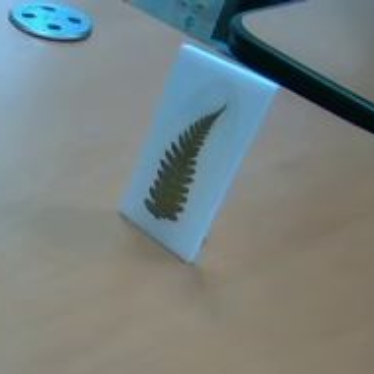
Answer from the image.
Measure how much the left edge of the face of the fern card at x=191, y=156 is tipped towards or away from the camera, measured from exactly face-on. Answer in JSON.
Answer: {"direction": "away", "degrees": 25}
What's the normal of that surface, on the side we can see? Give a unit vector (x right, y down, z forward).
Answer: x=-0.42, y=0.01, z=-0.91
